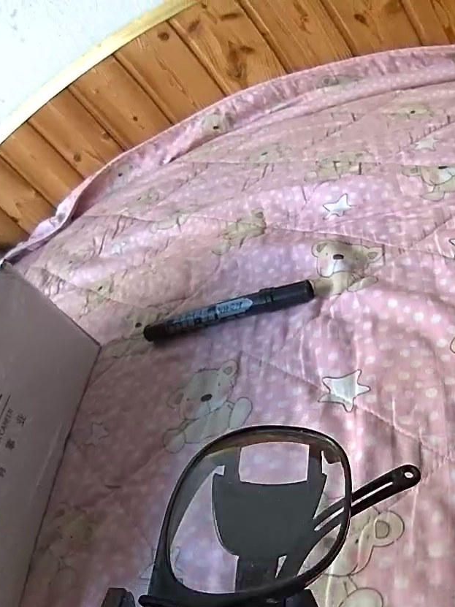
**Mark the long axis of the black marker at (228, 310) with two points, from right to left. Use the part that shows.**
(314, 289) and (143, 335)

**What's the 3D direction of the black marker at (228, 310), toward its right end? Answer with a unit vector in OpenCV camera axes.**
x=0.85, y=-0.25, z=-0.46

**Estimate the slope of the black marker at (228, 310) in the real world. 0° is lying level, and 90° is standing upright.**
1°

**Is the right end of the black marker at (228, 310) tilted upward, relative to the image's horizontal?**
Yes

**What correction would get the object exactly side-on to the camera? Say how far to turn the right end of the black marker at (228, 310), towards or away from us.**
Turn it 29° away from us

